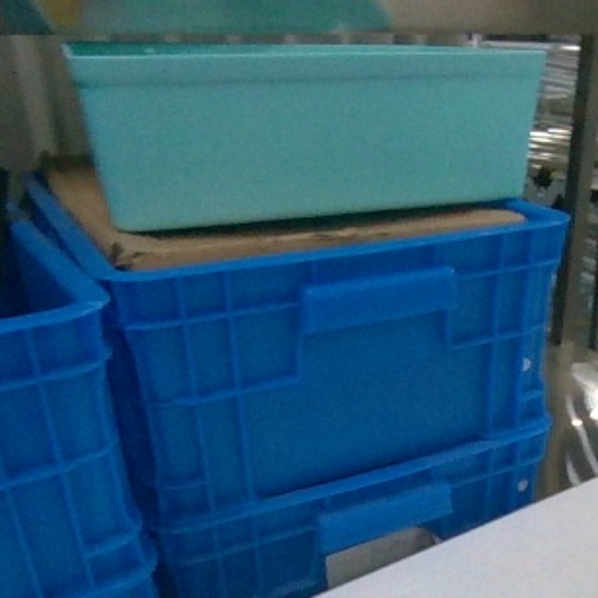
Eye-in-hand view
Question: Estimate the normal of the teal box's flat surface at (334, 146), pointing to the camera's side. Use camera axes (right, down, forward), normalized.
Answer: (0.31, 0.33, -0.89)

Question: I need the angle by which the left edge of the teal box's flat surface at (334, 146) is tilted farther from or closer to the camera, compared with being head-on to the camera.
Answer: Closer by 21 degrees

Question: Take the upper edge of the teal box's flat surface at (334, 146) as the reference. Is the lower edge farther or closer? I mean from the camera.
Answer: Farther

